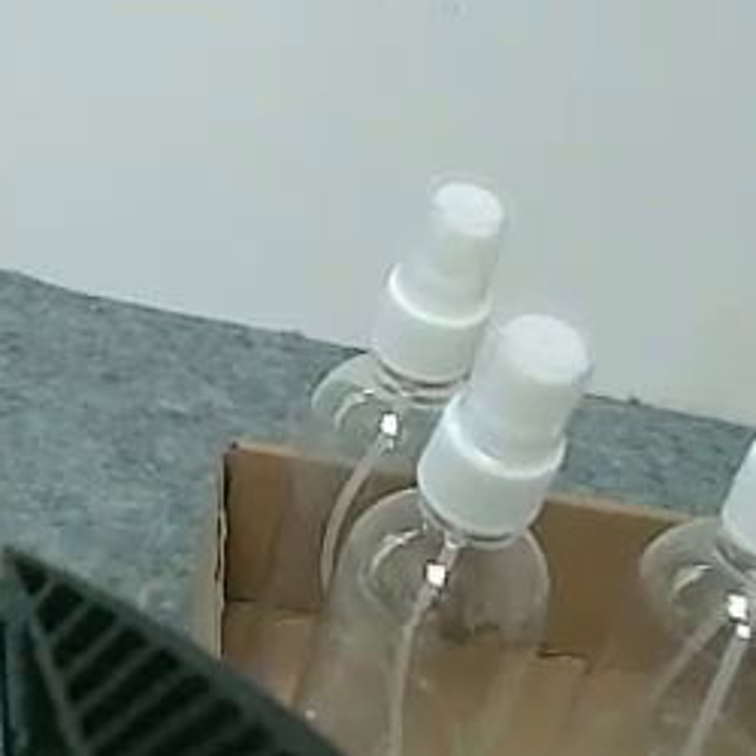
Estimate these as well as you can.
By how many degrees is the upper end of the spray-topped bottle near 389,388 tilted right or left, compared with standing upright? right by 10 degrees
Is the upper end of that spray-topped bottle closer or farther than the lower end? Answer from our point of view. closer
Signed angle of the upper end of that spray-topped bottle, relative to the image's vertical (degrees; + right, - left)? 29
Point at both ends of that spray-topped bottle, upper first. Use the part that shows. 496,194 and 285,577
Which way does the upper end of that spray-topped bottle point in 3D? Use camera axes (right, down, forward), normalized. (0.37, -0.70, -0.61)
